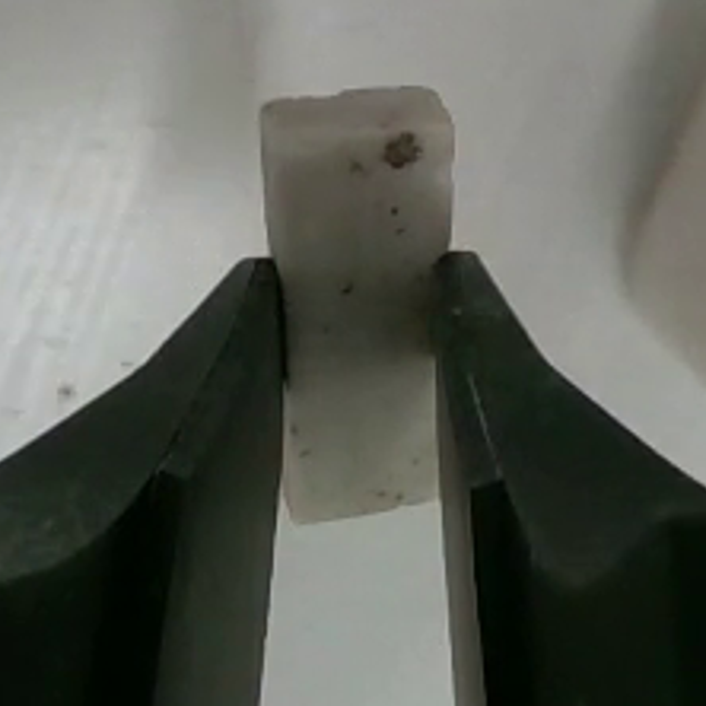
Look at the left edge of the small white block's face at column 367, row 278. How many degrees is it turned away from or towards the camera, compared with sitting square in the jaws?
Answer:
12 degrees towards
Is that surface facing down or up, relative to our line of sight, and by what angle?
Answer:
36 degrees down
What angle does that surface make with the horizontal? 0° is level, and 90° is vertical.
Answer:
12 degrees
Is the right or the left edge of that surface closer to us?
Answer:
Left
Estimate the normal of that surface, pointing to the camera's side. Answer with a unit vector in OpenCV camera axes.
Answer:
[0.17, 0.63, -0.76]
